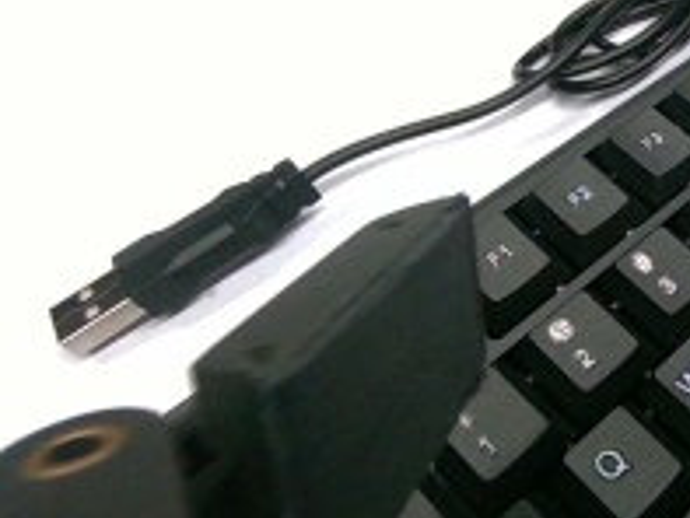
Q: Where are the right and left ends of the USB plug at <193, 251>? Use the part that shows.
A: <304, 175> and <60, 341>
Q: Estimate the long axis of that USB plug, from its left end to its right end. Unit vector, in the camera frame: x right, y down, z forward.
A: [0.77, -0.64, 0.03]
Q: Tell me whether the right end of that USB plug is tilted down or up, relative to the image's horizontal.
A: Up.
